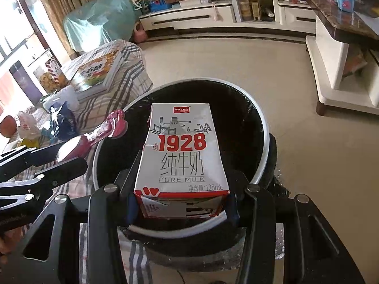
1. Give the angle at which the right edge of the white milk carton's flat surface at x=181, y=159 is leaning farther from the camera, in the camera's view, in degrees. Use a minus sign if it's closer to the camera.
-2
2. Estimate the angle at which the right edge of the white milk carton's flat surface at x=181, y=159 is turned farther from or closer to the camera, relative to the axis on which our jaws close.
Closer by 2 degrees.
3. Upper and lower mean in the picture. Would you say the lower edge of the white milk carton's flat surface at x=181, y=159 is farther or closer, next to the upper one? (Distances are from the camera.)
Closer.
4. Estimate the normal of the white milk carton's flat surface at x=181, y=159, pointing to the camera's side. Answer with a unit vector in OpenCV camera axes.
[0.01, -0.70, -0.72]
